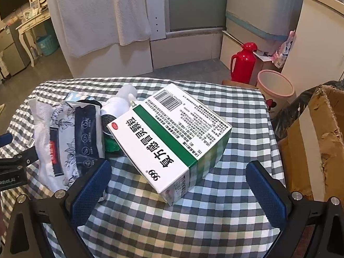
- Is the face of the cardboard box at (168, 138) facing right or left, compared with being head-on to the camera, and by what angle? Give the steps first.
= Normal (right, down, forward): (-0.01, -0.45, -0.89)
Result: left by 1 degree
